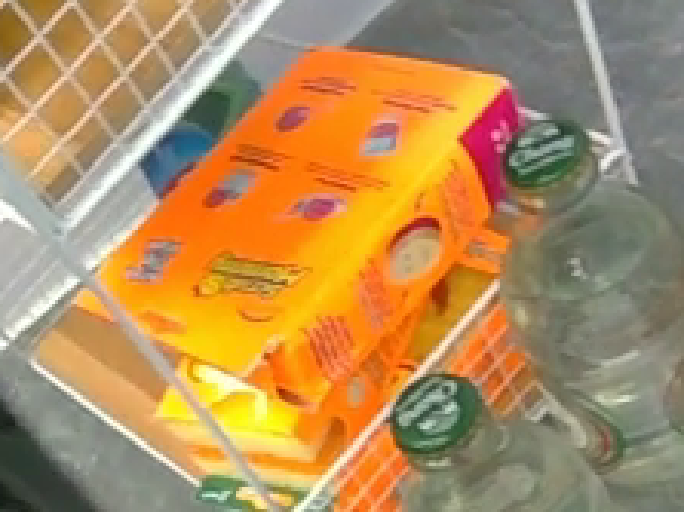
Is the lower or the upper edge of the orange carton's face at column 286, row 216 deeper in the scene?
upper

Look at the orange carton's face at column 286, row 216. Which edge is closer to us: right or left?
right

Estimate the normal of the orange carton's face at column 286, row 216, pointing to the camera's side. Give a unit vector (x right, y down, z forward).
x=-0.34, y=-0.69, z=-0.64

